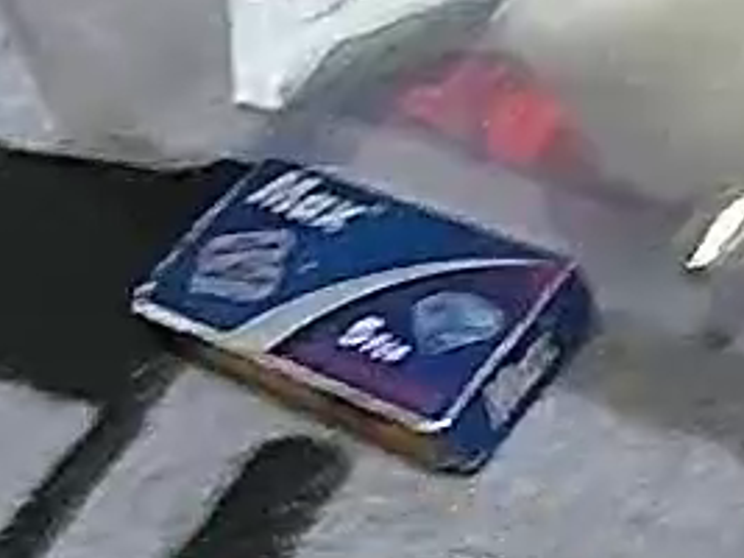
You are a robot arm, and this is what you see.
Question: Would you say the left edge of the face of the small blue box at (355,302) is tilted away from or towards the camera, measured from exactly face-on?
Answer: away

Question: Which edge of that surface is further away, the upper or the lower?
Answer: upper

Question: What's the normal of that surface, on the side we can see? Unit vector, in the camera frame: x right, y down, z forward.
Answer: [-0.28, -0.67, -0.69]

